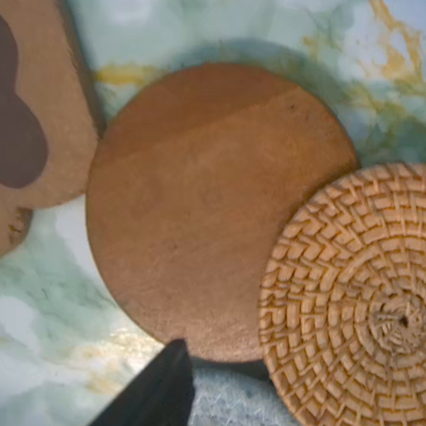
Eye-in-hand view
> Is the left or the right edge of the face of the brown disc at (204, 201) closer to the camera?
the right edge
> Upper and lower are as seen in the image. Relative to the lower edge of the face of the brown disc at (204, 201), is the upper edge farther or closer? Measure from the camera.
closer
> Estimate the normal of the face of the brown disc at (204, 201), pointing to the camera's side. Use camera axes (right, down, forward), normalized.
x=-0.32, y=0.26, z=-0.91
